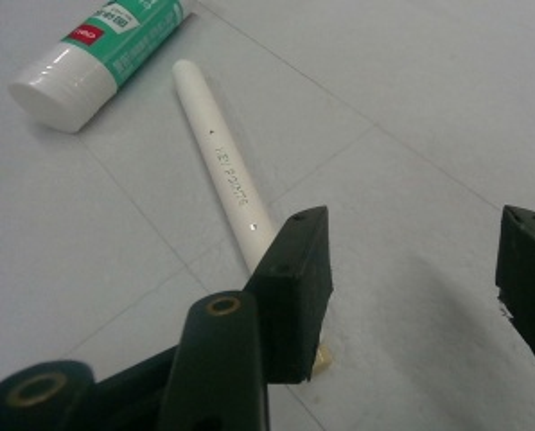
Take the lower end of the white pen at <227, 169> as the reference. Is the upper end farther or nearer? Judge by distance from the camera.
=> Farther.
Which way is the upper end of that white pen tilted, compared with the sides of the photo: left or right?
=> Left.
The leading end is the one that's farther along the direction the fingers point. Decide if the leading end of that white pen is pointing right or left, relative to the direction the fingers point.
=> Left.
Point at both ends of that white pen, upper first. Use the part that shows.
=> <181, 59> and <268, 266>
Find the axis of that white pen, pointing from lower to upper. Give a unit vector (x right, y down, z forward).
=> [-0.33, -0.74, 0.59]
